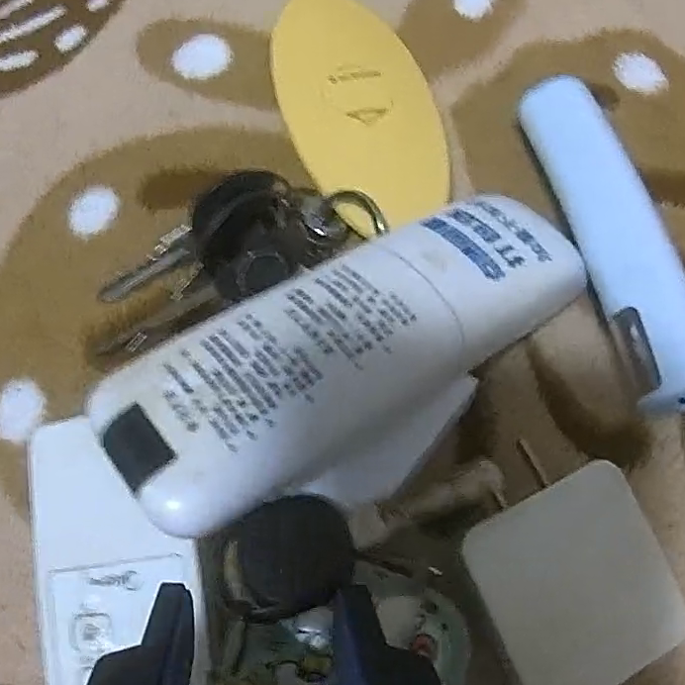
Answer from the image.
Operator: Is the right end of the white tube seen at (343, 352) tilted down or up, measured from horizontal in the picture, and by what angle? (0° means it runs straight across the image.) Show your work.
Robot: Ends: right (563, 226); left (123, 482)
Result: 30 degrees up
